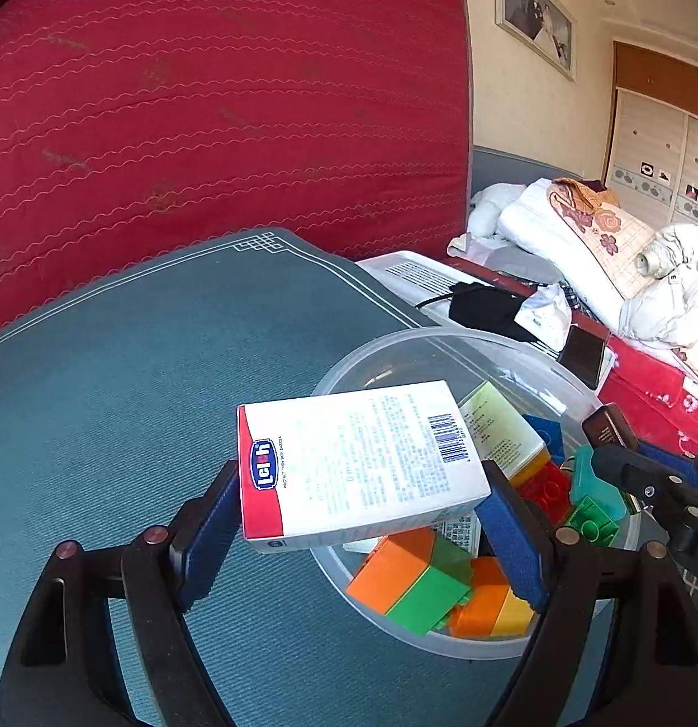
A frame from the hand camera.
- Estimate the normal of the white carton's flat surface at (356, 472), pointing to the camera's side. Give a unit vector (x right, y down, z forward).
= [0.05, -0.63, -0.78]
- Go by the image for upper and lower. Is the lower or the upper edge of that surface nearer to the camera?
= the lower edge
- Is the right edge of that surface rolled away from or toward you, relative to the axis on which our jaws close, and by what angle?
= 3° away from me
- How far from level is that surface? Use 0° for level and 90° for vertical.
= 10°
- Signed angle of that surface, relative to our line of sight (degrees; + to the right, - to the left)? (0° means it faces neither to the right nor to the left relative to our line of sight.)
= 4
